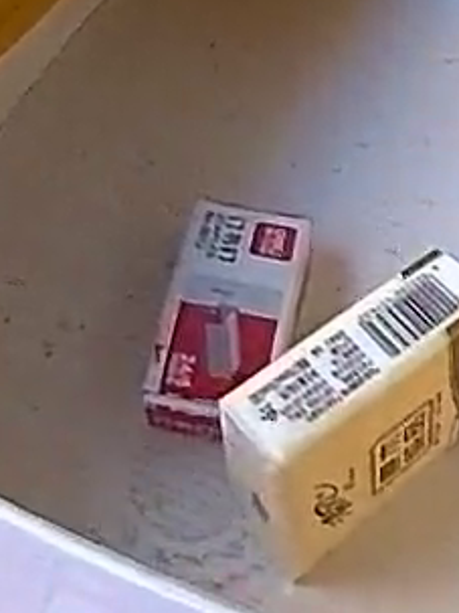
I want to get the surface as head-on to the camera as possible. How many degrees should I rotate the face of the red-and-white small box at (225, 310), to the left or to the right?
turn it 1° to the right
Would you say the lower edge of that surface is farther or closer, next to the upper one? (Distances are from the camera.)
closer
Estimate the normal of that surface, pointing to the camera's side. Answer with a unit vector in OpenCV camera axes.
[-0.01, -0.60, -0.80]
